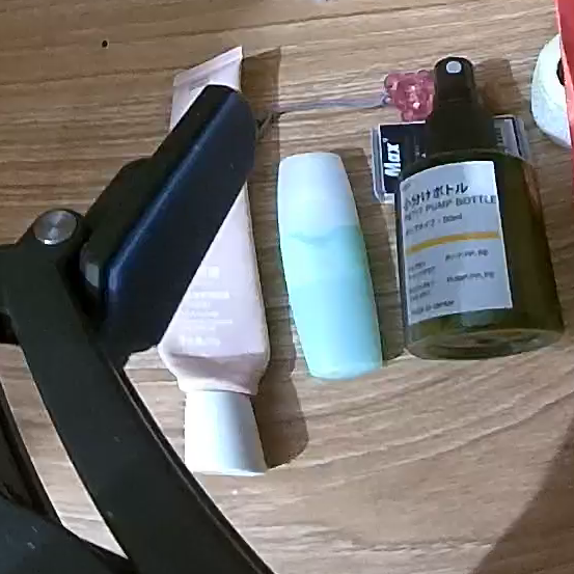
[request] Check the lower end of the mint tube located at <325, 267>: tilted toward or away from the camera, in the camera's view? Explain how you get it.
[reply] Ends: lower <345, 379>; upper <311, 152>
Axis, upper to lower (right, down, forward): x=0.07, y=0.96, z=-0.28
Result: toward the camera
